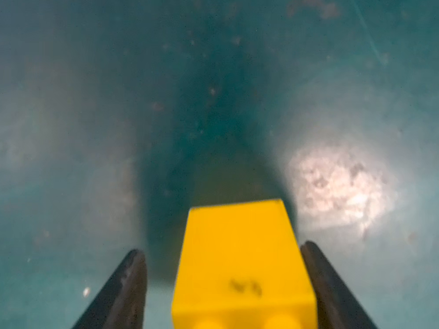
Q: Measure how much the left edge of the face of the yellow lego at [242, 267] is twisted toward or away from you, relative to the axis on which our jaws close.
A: Away by 6 degrees
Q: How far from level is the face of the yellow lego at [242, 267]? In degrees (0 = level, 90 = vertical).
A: 86 degrees
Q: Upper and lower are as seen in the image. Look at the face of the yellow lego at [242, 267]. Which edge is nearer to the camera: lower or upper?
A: Lower
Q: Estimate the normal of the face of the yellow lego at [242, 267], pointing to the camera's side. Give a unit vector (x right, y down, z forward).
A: [-0.10, -0.87, -0.48]
